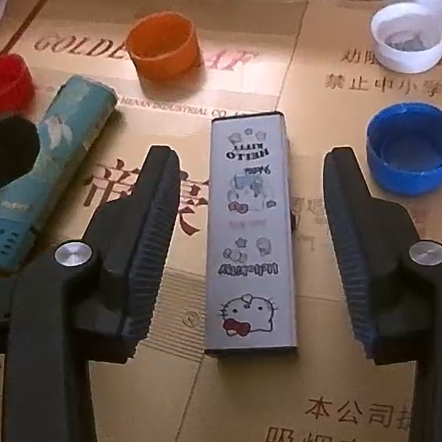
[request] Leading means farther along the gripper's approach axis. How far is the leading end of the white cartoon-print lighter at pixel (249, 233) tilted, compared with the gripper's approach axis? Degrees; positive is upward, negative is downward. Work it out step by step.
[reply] Ends: upper (245, 112); lower (253, 354)
Axis, lower to upper (right, down, forward): x=0.00, y=-0.92, z=0.38
Fingers: x=0.06, y=-0.60, z=0.80
Result: 31
